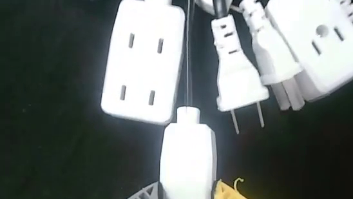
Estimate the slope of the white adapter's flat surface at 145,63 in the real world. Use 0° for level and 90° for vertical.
2°
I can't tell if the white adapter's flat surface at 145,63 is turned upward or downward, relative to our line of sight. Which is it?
Up
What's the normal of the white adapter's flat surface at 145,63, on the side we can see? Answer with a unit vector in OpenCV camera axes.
x=-0.01, y=-0.16, z=-0.99
